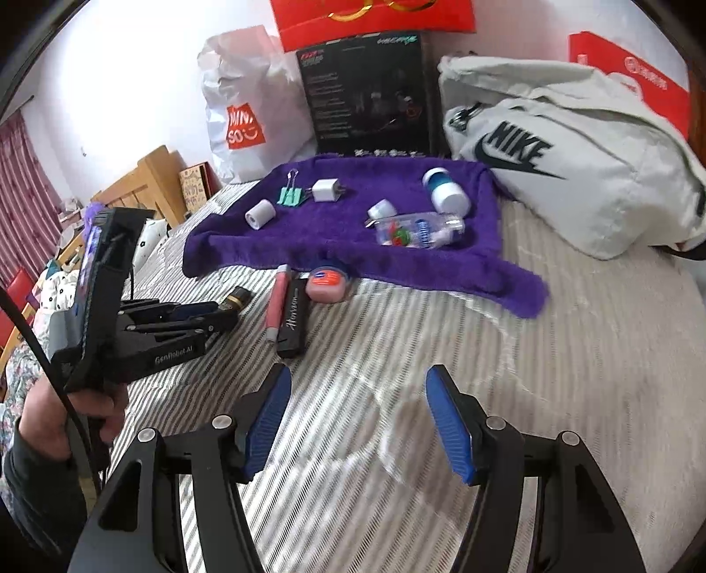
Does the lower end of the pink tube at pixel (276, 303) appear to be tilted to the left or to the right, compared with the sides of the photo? To the left
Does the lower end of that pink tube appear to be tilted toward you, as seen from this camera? Yep
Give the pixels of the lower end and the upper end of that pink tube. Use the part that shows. (269, 341) and (285, 264)
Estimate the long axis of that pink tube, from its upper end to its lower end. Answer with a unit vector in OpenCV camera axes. (0.00, 0.75, -0.66)
